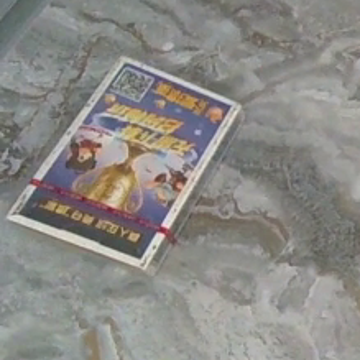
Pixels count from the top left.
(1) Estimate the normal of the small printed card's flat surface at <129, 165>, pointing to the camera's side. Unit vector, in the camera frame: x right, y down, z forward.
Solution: x=-0.18, y=-0.32, z=-0.93
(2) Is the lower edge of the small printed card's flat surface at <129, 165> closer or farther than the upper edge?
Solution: Closer
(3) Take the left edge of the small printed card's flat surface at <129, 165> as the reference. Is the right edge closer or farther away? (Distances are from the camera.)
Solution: Closer
